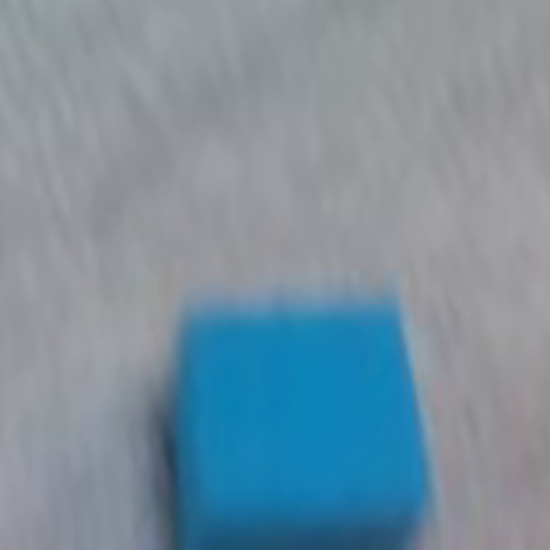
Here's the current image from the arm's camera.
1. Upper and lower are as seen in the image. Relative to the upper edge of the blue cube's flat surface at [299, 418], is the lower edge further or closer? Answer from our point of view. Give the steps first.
Normal (right, down, forward): x=0.05, y=-0.45, z=-0.89
Result: closer
